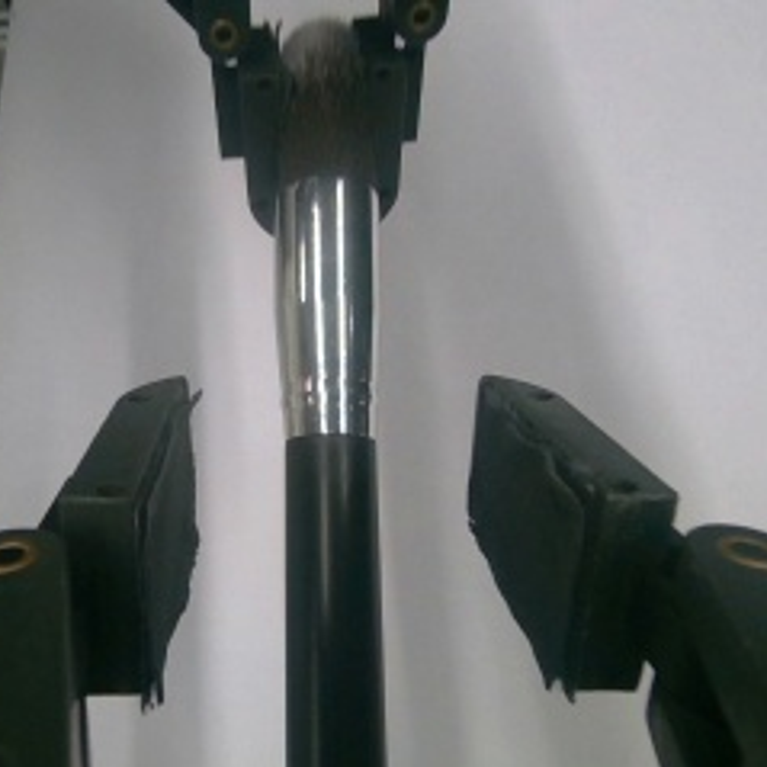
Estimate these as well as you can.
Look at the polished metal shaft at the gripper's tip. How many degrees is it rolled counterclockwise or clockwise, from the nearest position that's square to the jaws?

1 degree counterclockwise

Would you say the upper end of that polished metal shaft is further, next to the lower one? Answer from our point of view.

yes

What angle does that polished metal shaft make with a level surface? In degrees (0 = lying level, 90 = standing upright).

9 degrees

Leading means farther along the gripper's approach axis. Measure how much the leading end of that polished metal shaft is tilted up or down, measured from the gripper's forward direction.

58 degrees up

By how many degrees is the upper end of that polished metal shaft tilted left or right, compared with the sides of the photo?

1 degree left

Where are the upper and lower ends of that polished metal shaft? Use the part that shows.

(322, 177) and (329, 434)

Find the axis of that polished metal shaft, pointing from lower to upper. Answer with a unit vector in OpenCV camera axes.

x=-0.04, y=-0.97, z=0.24

